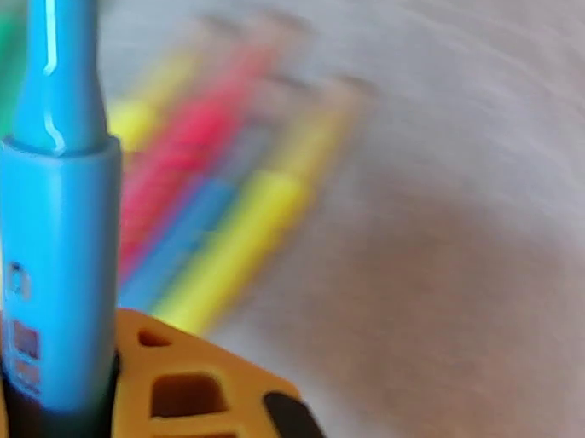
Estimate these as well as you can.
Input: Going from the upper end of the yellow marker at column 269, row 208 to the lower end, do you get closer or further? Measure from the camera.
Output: Closer.
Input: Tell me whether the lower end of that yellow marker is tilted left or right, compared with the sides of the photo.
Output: Left.
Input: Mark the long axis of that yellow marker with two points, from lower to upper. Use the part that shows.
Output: column 174, row 330 and column 352, row 76
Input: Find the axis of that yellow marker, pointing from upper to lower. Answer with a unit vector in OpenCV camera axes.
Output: [-0.54, 0.80, -0.28]
